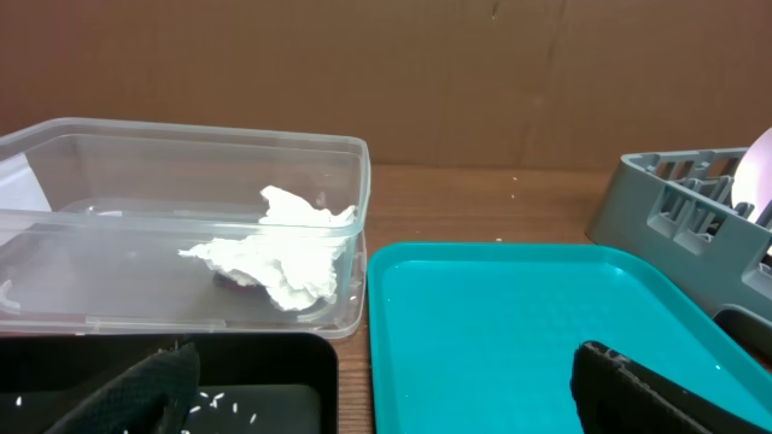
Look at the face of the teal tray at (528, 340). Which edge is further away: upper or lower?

the upper edge

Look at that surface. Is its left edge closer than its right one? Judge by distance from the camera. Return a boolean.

true

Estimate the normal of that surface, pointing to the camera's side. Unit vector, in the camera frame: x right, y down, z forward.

x=0.08, y=-0.86, z=-0.51

